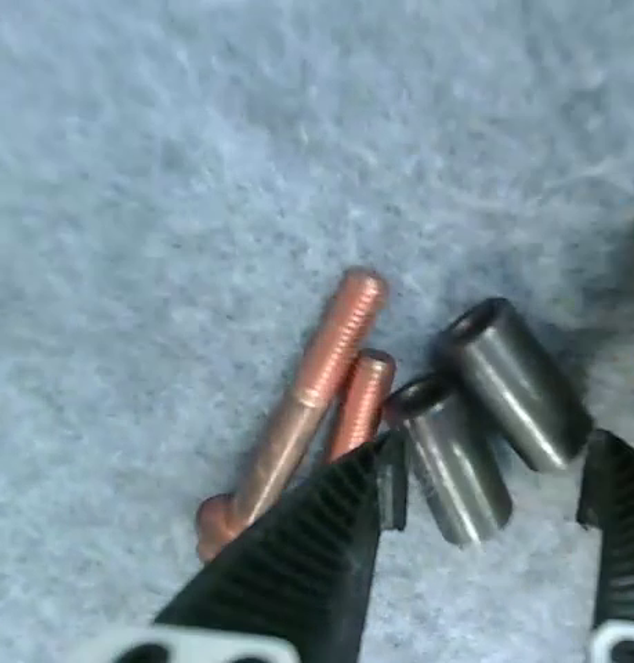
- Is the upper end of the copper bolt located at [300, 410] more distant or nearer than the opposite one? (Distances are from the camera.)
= Nearer.
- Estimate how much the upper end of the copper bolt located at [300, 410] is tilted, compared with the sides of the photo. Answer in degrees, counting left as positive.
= -29
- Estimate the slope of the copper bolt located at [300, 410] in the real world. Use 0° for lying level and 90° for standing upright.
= 2 deg.
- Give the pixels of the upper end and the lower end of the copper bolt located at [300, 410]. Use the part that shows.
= [376, 272] and [213, 565]
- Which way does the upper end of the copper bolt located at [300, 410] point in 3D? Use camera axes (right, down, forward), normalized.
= x=0.43, y=-0.82, z=-0.38
